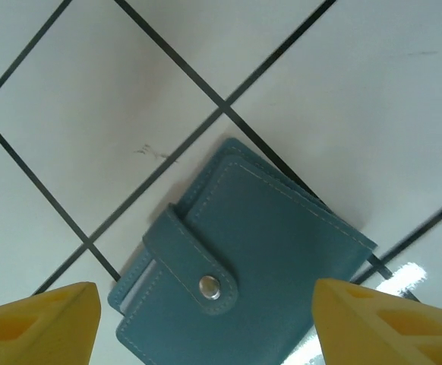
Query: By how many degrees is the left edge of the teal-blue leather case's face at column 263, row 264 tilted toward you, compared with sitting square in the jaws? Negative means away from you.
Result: -8
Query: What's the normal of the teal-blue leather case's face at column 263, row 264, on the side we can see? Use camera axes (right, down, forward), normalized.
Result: x=-0.08, y=0.04, z=-1.00
